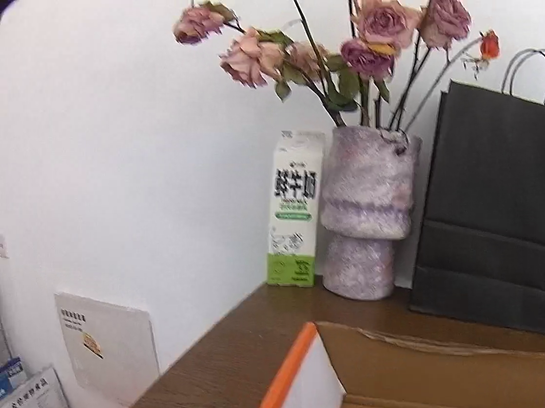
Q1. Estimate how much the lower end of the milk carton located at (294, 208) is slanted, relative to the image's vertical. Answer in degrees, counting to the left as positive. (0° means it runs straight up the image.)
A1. 3

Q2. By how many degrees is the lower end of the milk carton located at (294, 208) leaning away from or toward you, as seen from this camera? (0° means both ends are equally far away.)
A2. 7° away

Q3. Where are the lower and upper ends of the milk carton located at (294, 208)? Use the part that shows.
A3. (292, 285) and (300, 131)

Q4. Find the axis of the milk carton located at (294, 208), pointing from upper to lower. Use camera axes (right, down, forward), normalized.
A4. (-0.02, 0.99, 0.11)

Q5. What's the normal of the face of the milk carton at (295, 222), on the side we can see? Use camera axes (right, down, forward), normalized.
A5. (-0.14, 0.11, -0.98)

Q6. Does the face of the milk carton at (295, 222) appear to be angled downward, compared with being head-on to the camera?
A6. yep

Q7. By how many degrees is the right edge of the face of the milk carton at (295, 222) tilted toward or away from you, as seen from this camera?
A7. 5° toward

